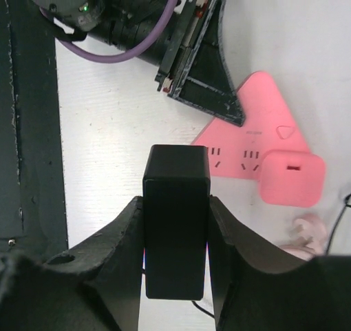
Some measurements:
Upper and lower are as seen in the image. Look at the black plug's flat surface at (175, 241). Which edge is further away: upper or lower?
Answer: lower
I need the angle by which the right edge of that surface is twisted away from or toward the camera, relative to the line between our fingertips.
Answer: 1 degree toward
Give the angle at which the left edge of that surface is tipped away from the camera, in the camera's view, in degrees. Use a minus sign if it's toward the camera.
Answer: 2
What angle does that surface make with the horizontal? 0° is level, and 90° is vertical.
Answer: 20 degrees
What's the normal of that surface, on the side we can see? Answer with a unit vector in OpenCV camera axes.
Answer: (-0.04, 0.32, -0.95)
